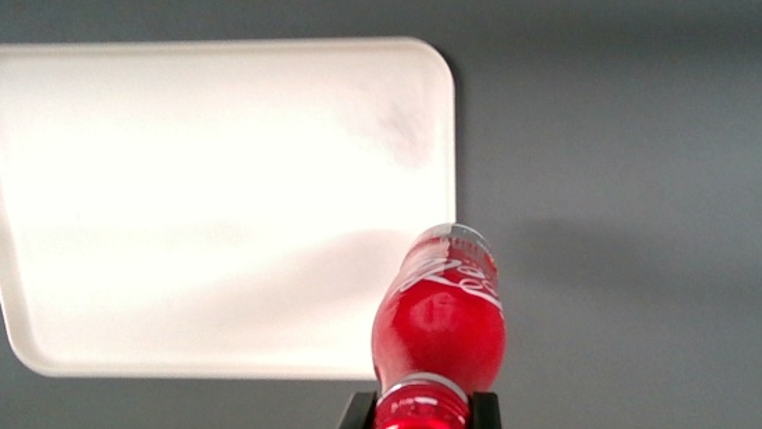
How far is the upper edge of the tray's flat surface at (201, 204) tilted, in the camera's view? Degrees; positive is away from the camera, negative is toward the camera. -12
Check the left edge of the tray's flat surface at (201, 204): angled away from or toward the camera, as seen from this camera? away
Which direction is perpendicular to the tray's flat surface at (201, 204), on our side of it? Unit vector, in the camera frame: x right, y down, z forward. (-0.15, 0.19, -0.97)
